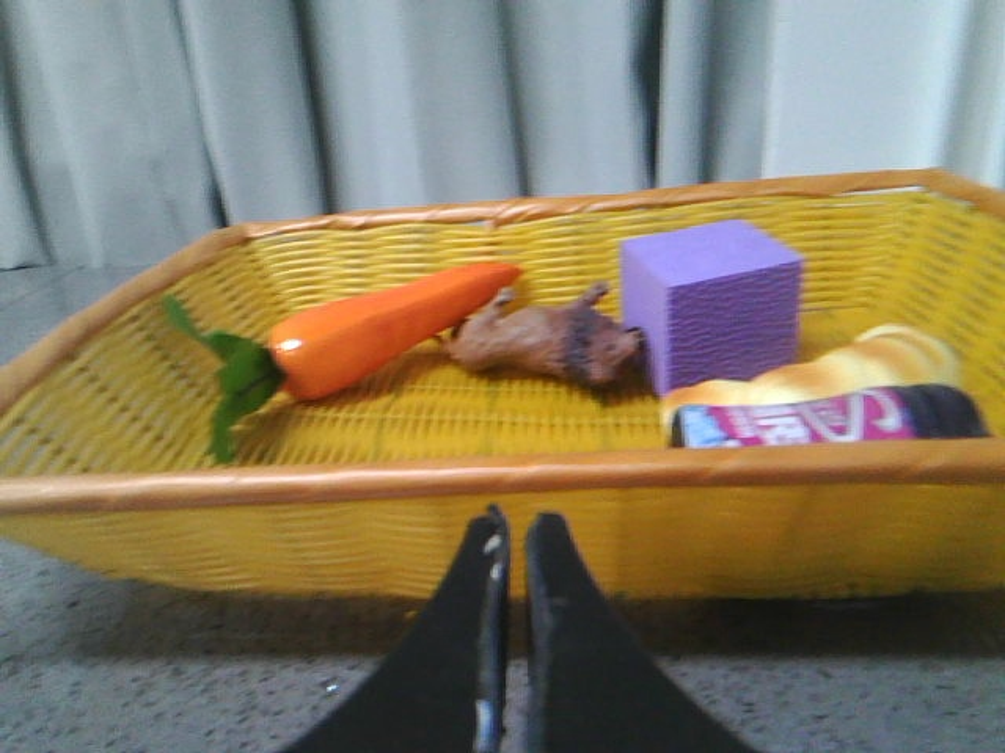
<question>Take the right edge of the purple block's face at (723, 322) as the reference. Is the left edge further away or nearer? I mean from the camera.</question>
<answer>Nearer.</answer>
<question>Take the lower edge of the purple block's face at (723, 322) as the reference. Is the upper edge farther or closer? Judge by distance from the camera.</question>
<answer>Closer.</answer>
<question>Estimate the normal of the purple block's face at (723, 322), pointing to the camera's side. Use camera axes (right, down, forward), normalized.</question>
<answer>(0.16, 0.45, -0.88)</answer>
